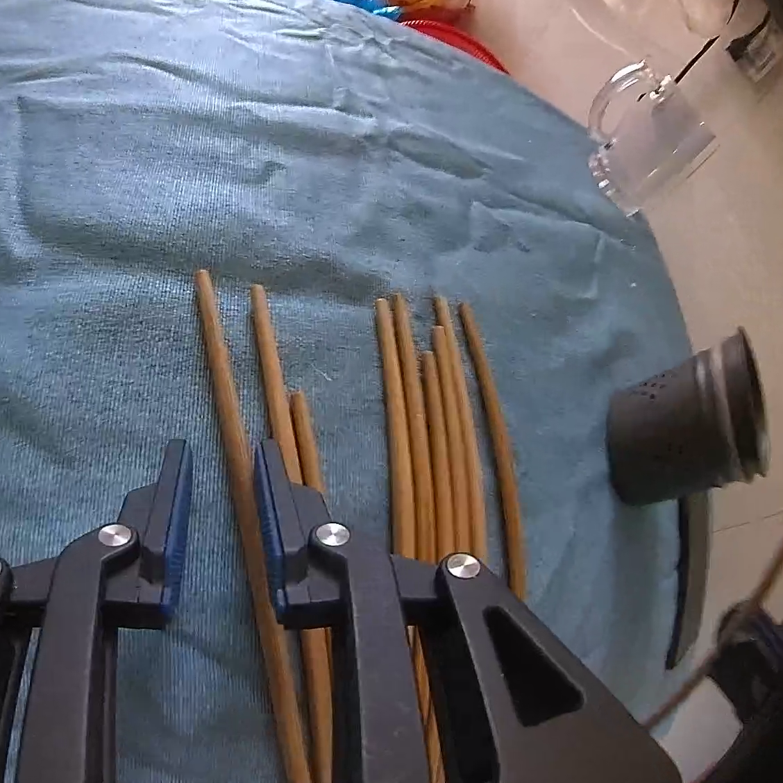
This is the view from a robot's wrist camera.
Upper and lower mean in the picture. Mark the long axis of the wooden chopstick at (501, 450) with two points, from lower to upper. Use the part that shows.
(518, 600) and (462, 303)

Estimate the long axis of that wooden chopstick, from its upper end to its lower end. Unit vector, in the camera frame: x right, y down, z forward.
(0.22, 0.96, -0.19)

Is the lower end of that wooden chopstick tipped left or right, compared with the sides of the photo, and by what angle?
Right by 11°

